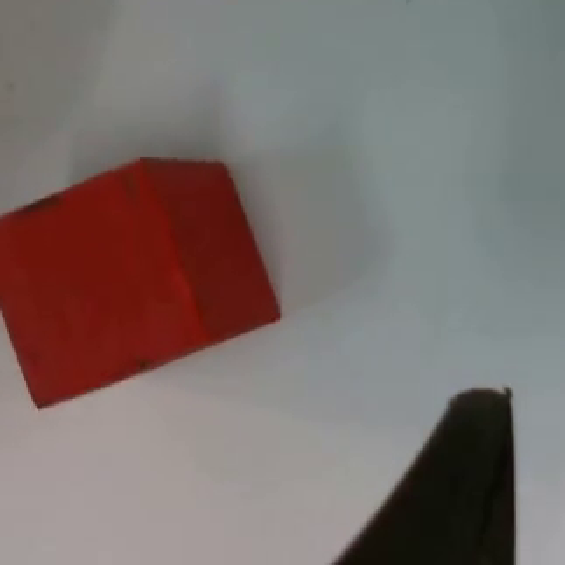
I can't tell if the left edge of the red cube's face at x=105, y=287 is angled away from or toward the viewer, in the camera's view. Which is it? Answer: away from the viewer
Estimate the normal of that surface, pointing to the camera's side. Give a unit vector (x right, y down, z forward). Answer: [-0.35, 0.07, -0.93]
